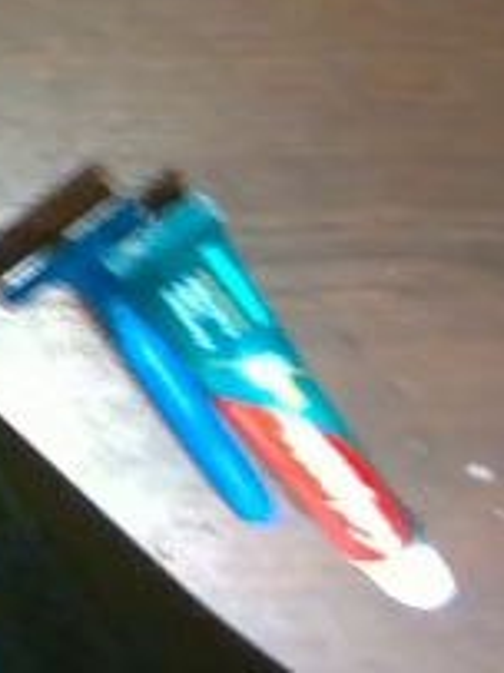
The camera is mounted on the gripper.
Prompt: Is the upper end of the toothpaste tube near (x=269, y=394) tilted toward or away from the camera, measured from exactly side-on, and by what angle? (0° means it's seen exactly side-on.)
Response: toward by 42°

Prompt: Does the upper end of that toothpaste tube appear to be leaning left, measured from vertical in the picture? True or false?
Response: true

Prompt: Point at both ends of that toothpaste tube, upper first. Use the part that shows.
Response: (x=140, y=216) and (x=429, y=609)

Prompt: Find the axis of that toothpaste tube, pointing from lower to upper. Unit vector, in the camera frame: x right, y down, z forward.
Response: (-0.41, -0.67, -0.62)

